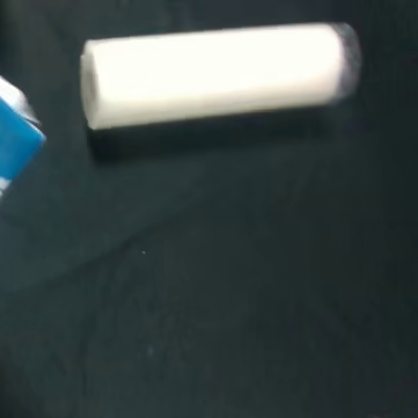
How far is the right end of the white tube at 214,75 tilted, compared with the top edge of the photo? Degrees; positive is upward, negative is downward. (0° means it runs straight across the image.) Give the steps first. Ends: right 360,63; left 80,86
Result: 5
